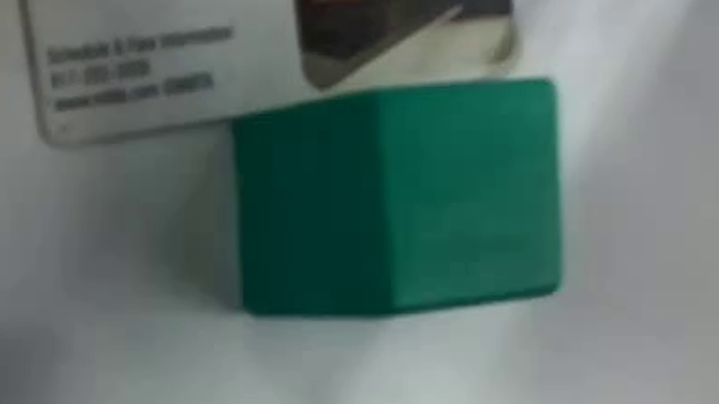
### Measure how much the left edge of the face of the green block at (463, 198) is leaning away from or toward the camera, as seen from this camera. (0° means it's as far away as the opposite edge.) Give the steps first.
Normal (right, down, forward): [0.61, -0.07, -0.79]
Result: toward the camera by 41°

